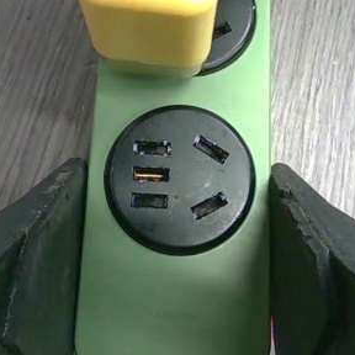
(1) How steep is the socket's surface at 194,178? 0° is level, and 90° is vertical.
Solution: 4°
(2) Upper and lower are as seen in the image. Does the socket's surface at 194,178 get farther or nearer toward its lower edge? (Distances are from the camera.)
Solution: Nearer
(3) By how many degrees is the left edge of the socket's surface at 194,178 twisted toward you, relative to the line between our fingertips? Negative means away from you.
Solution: 4
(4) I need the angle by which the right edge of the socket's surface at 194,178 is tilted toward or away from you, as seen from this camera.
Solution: Away by 6°
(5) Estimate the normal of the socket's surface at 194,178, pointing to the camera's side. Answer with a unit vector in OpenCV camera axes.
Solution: x=0.07, y=-0.19, z=-0.98
